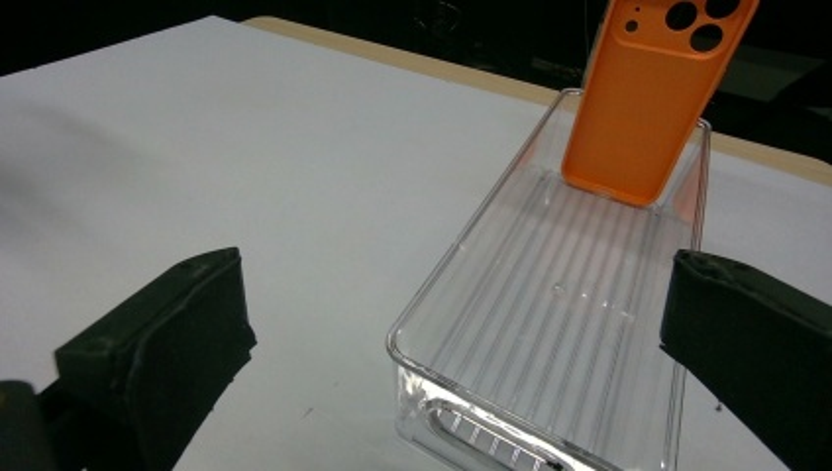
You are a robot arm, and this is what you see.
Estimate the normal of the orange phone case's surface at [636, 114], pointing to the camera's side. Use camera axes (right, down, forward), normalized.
(-0.48, 0.53, -0.70)

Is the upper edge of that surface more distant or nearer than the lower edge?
nearer

